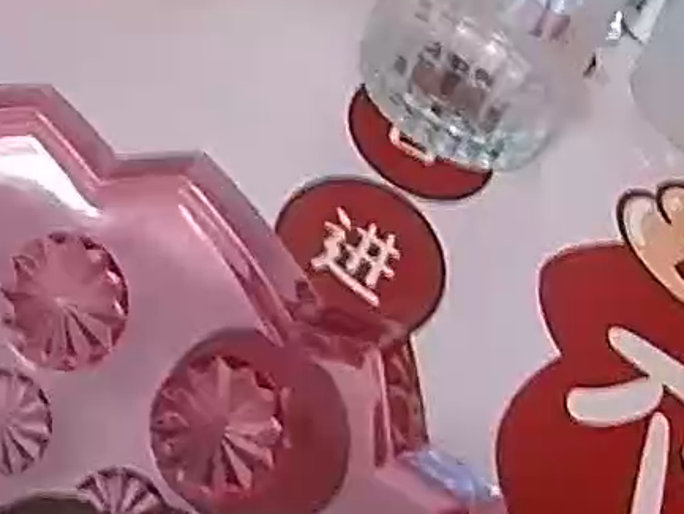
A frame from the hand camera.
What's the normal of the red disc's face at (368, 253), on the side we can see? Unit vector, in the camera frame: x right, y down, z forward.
(0.33, -0.61, -0.72)
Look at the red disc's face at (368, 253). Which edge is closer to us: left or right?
left
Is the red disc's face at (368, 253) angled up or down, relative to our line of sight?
up
